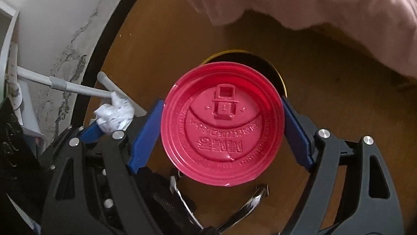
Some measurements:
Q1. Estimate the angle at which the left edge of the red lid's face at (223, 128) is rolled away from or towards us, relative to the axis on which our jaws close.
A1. away by 5 degrees

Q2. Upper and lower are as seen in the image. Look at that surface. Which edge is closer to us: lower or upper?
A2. lower

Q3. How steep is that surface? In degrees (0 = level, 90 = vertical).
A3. 20 degrees

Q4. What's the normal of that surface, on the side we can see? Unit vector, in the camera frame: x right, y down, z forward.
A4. (-0.15, -0.27, -0.95)

